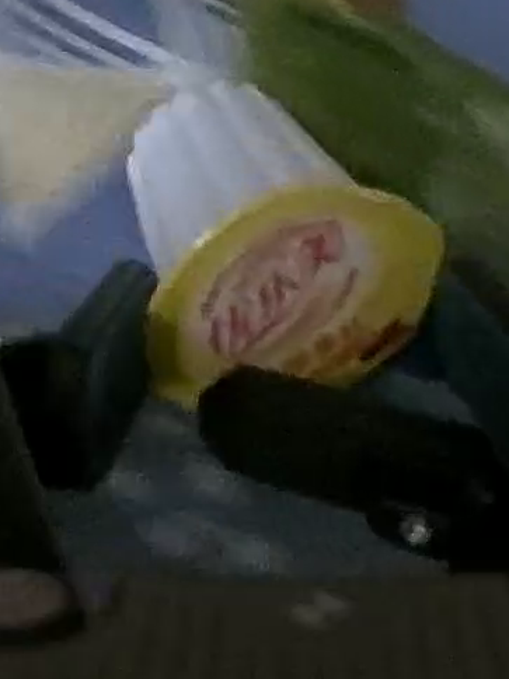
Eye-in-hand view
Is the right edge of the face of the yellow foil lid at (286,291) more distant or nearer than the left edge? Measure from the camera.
More distant
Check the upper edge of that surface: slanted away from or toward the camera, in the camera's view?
Toward
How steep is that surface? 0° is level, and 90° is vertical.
57 degrees
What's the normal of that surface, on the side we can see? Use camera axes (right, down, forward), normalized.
[0.35, 0.46, -0.82]
